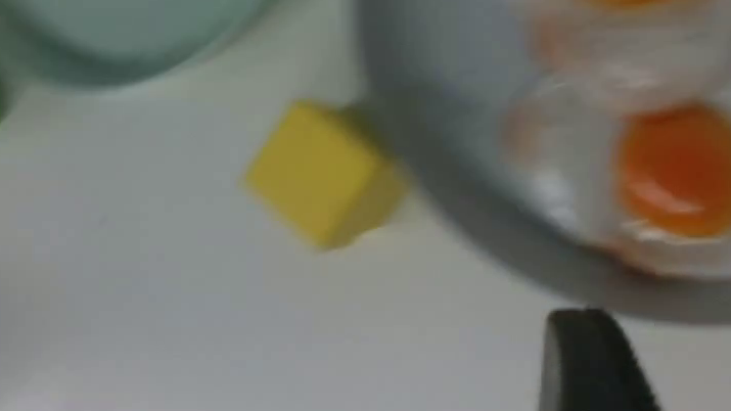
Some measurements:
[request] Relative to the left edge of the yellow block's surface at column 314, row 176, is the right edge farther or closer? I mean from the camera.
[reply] closer
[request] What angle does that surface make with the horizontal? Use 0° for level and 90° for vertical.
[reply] 1 degree
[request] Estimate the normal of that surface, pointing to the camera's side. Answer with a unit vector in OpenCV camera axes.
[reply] (-0.42, -0.01, -0.91)
